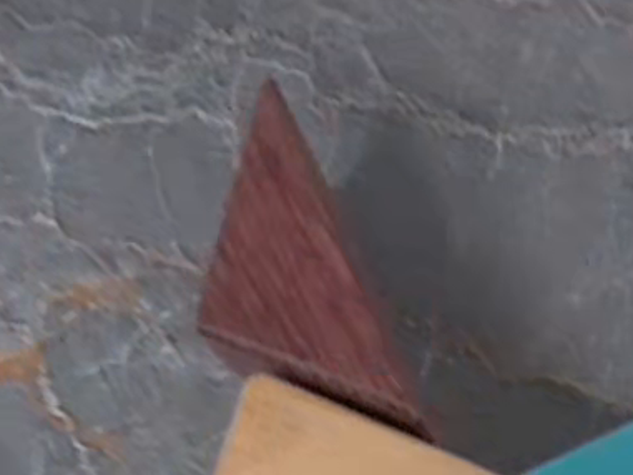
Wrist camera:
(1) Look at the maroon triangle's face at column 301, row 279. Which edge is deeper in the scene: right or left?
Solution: Left
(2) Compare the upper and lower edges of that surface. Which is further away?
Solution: Upper
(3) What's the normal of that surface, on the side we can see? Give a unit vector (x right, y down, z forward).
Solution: (-0.23, -0.36, -0.90)
